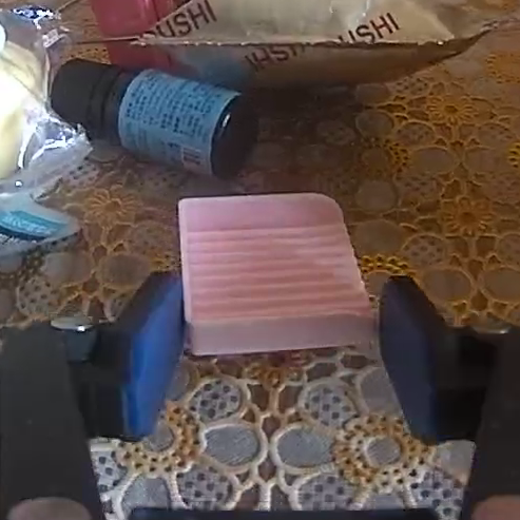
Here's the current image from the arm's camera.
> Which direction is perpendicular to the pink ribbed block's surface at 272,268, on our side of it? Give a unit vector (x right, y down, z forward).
[-0.04, -0.78, -0.63]
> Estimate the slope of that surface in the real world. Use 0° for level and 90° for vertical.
11 degrees.
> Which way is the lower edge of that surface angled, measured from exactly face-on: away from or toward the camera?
Toward the camera.
